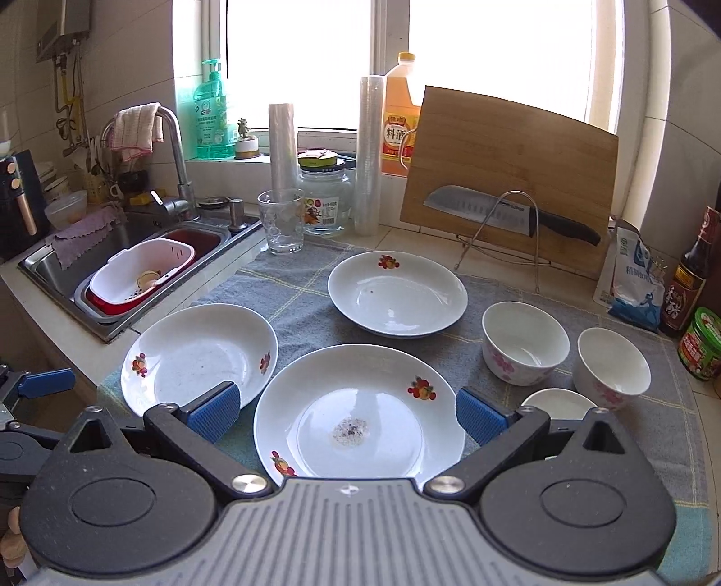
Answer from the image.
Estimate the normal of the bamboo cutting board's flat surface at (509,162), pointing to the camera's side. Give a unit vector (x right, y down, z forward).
[-0.33, 0.15, -0.93]
